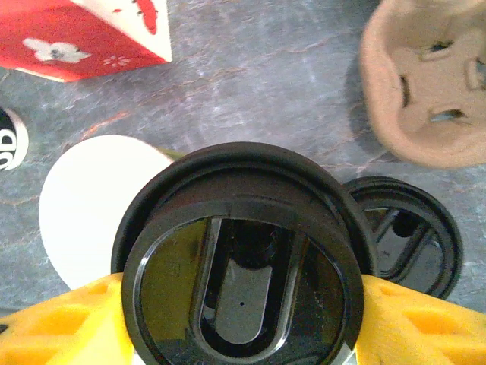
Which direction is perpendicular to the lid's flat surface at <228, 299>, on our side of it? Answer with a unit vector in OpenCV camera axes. x=-0.01, y=0.19, z=-0.98
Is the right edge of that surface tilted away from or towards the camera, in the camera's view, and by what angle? 3° towards the camera.
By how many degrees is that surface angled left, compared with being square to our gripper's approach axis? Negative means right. 0
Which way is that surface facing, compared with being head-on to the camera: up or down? Down.
